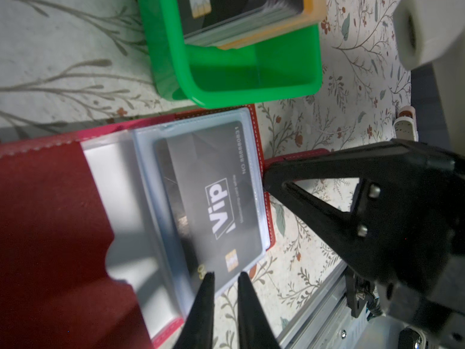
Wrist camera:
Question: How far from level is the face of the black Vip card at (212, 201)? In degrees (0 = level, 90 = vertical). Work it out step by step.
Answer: Normal (right, down, forward): (0.63, 0.08, -0.77)
Up: (0.64, 0.07, -0.76)
Result: 1 degree

